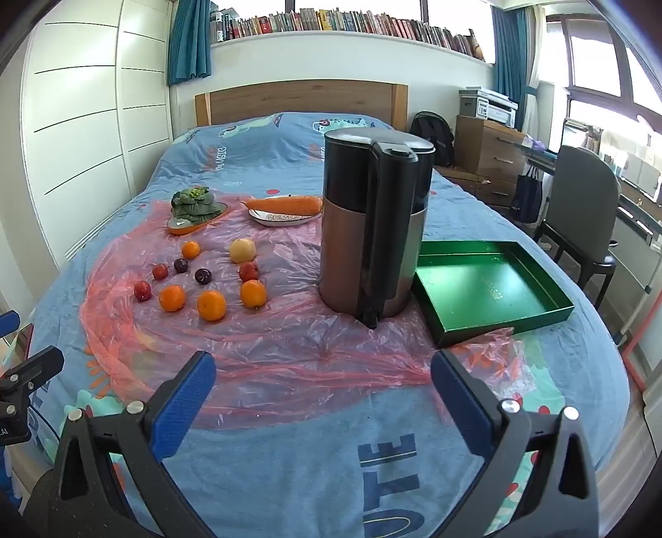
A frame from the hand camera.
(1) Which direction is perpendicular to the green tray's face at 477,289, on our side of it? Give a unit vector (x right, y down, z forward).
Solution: (-0.02, -0.81, -0.59)
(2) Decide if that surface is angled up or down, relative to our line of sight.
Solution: up
